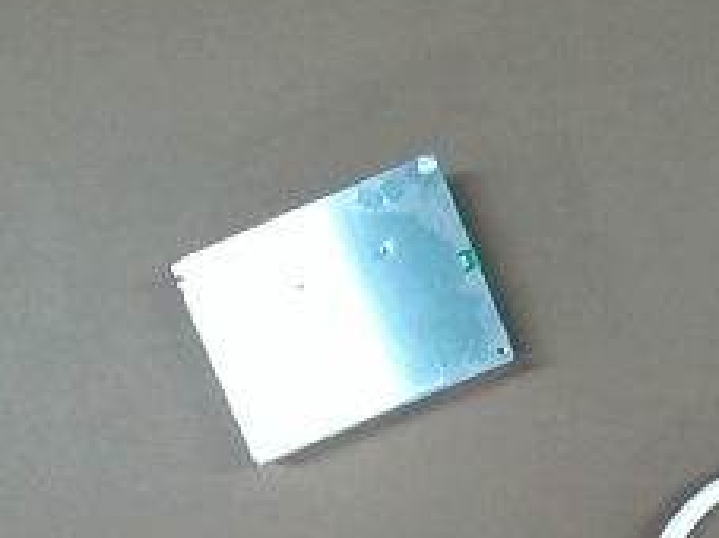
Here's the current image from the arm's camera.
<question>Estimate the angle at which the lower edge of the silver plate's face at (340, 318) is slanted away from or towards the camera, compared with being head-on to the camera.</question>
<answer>towards by 4°</answer>
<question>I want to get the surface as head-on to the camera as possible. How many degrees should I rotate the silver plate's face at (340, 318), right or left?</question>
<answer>turn it right by 8°</answer>
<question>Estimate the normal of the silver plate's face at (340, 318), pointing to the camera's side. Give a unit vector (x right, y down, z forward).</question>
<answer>[-0.13, -0.10, -0.99]</answer>
